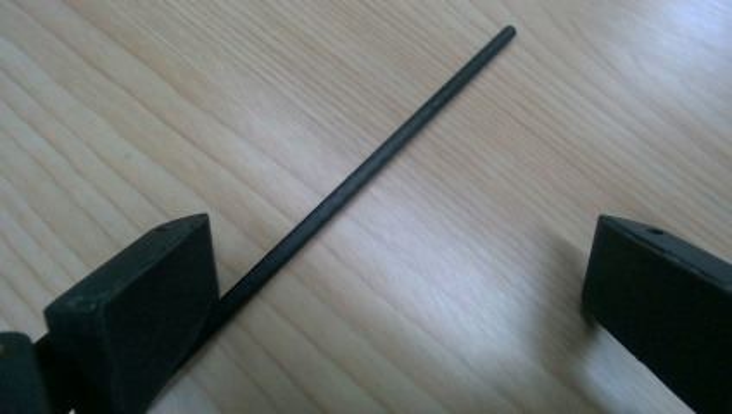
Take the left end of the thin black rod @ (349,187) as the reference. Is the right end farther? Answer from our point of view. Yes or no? Yes.
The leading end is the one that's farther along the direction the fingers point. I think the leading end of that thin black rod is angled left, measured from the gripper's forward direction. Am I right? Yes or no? No.
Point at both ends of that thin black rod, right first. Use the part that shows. (514,28) and (186,346)
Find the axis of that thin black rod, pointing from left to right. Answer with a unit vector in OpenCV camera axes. x=0.68, y=-0.69, z=0.25
